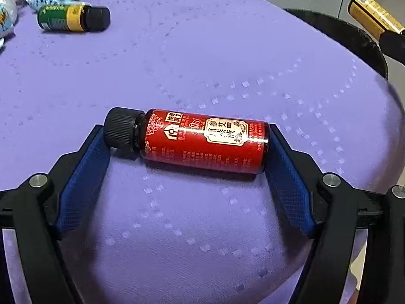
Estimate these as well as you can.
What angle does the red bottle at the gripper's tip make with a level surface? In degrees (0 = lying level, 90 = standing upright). 0°
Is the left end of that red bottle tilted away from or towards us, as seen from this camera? away
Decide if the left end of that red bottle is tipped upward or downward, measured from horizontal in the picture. up
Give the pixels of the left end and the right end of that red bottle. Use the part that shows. (104, 123) and (267, 150)
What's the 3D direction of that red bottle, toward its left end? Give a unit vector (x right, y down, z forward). [-0.98, -0.16, 0.08]
